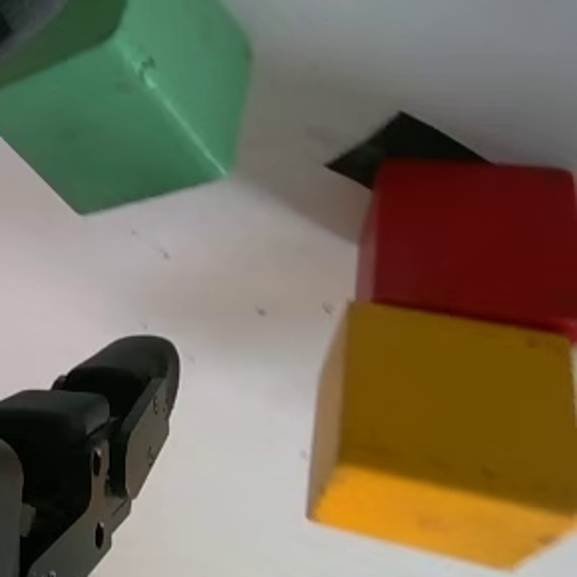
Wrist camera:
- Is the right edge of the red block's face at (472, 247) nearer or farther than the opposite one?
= Farther
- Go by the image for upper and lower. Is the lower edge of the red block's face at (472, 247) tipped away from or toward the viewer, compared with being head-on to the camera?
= Toward the viewer
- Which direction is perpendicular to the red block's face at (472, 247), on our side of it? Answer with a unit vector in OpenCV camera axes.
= x=0.08, y=-0.54, z=-0.84
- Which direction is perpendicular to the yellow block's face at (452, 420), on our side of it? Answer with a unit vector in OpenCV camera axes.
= x=0.13, y=-0.52, z=-0.84
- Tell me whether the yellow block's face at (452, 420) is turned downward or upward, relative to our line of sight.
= Upward
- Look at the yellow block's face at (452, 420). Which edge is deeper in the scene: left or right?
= The right edge
